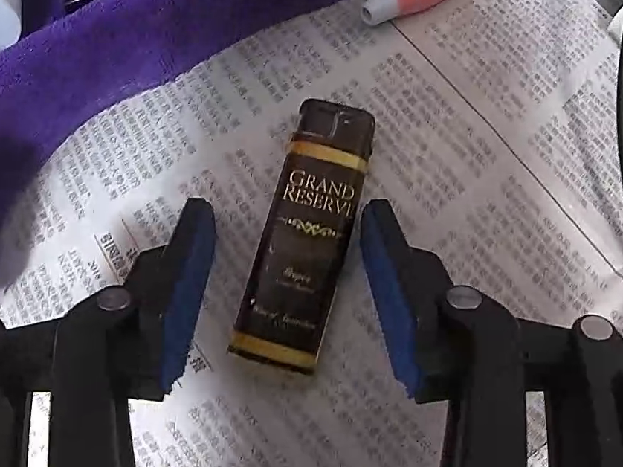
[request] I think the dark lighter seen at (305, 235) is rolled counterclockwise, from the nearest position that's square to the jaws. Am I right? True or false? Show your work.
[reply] Ends: upper (340, 103); lower (268, 365)
Axis, lower to upper (right, down, forward): [0.25, -0.95, 0.17]
Fingers: [-0.06, -0.54, 0.84]
Result: False
